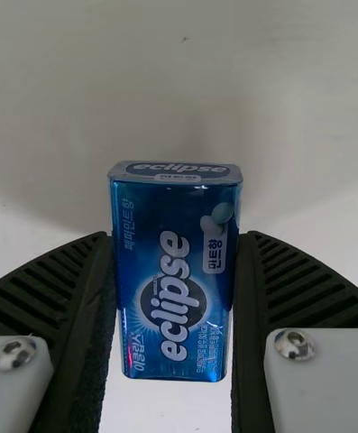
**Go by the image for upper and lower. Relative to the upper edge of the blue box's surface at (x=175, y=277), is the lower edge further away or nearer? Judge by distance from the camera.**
further away

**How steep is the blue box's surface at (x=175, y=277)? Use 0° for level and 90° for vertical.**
11 deg

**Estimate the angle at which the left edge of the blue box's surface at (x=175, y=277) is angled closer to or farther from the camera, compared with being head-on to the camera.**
7 deg farther

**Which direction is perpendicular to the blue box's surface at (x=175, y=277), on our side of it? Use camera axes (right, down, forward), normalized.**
(-0.10, 0.33, -0.94)

